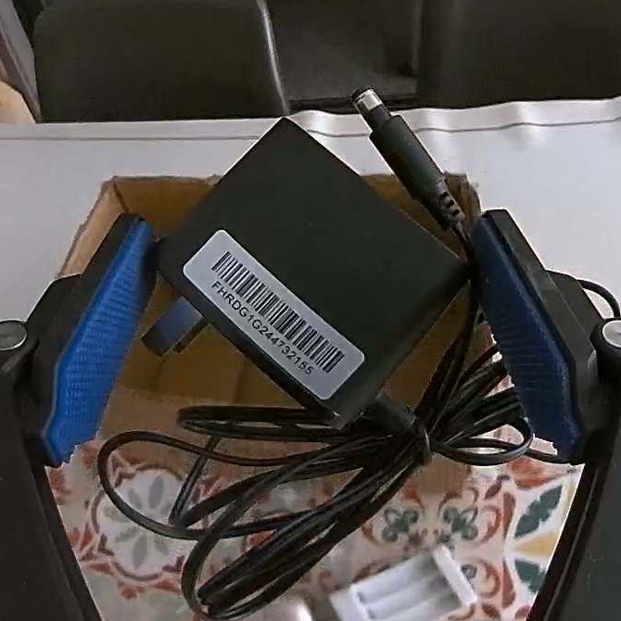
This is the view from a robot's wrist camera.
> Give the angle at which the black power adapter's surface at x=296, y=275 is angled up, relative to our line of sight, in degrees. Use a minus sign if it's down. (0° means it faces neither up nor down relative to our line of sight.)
13
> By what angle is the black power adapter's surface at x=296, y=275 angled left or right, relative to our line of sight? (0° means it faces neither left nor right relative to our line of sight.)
9 deg left
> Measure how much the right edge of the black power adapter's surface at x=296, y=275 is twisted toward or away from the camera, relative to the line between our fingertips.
7 deg toward
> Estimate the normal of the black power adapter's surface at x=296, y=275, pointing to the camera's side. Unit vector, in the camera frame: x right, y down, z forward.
[-0.12, -0.16, -0.98]
